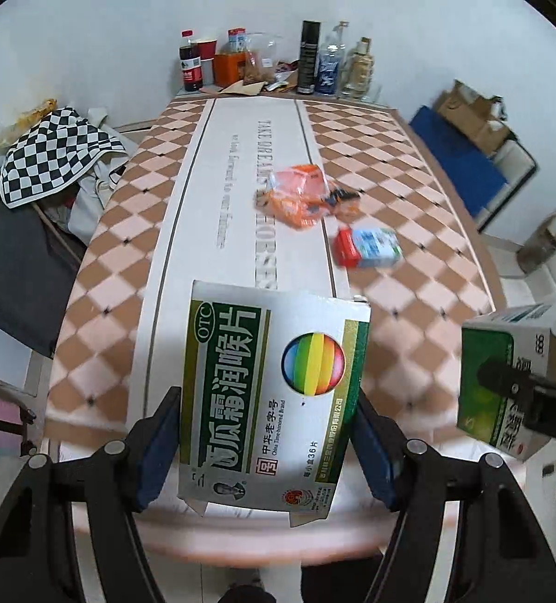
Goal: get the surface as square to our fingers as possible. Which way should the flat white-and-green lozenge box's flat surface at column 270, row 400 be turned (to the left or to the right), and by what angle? turn it 4° to the right
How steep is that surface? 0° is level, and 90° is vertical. 27°
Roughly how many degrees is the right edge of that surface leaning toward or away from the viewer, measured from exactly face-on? 2° toward the viewer
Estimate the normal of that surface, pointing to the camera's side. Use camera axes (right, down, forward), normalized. (-0.01, -0.03, -1.00)
